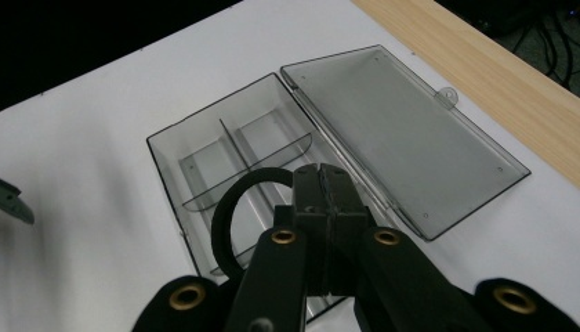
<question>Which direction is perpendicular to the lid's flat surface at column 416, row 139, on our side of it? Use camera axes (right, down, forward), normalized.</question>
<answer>(-0.14, -0.46, -0.88)</answer>
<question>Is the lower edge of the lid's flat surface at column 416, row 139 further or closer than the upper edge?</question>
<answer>Closer.</answer>
